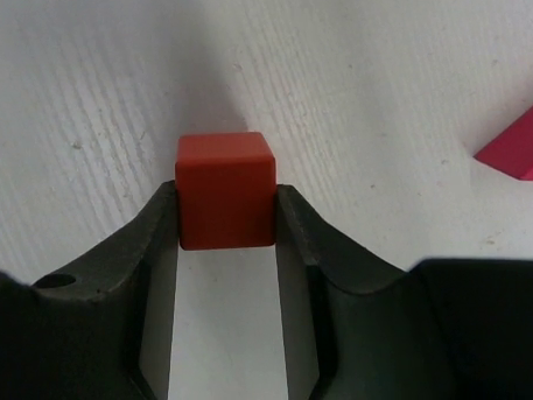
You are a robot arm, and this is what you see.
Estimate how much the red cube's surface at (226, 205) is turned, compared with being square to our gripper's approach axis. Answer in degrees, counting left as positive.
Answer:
-3
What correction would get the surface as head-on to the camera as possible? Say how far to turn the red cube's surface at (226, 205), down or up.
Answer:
Turn it 27 degrees up
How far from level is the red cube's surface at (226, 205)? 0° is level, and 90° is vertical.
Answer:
5 degrees
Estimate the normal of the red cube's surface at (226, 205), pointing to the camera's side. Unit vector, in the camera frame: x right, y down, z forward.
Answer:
(0.11, 0.43, -0.89)
